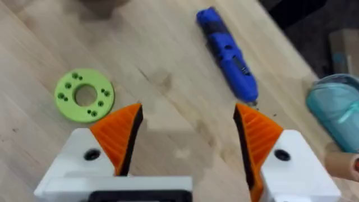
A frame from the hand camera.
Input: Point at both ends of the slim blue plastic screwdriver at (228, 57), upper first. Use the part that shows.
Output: (203, 7) and (252, 105)
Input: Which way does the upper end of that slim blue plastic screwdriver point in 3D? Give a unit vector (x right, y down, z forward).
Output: x=-0.45, y=-0.89, z=-0.03
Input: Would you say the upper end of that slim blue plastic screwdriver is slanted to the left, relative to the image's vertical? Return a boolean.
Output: True
